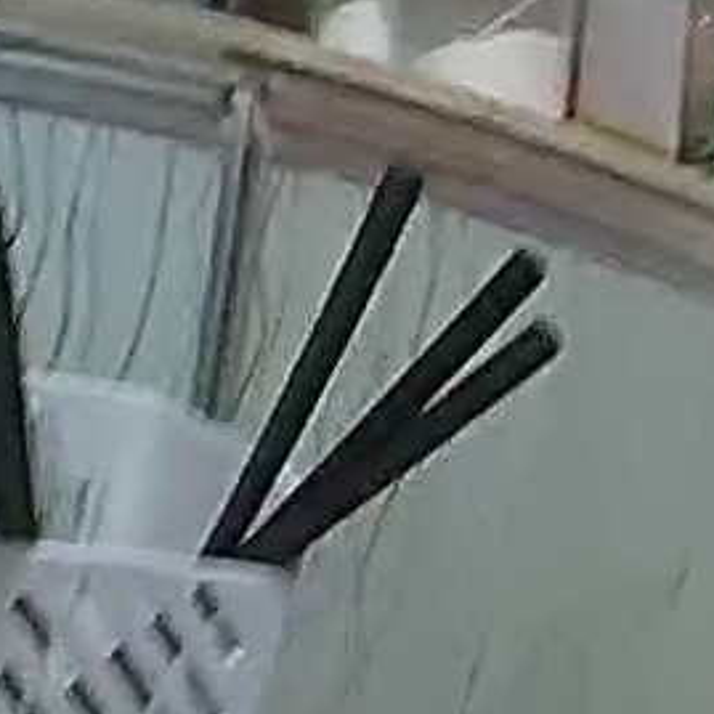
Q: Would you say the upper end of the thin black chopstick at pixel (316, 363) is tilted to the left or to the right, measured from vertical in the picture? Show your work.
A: Ends: upper (411, 167); lower (214, 557)
Result: right
